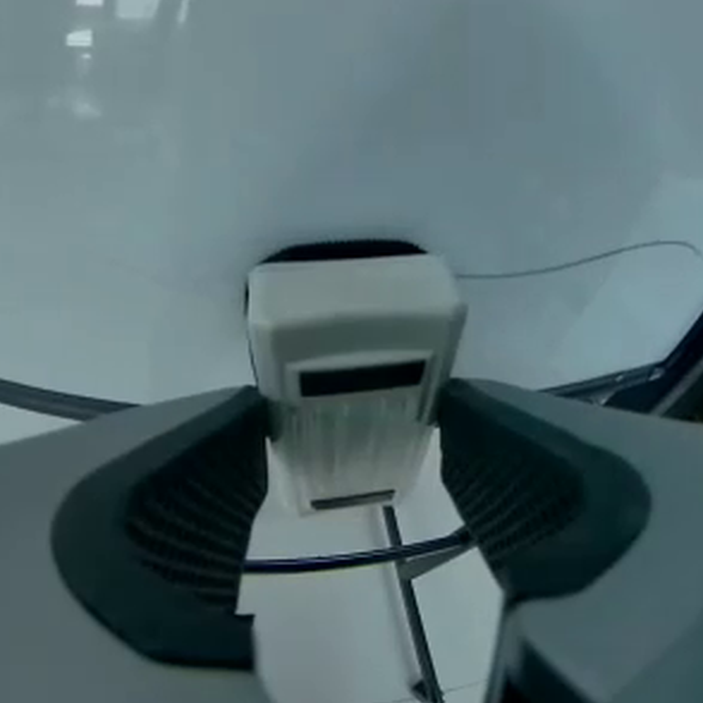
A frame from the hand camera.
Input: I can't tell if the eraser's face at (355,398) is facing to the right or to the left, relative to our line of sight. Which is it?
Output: right
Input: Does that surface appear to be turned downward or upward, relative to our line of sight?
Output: down
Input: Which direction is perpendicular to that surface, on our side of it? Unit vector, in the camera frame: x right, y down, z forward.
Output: x=0.12, y=0.68, z=-0.73
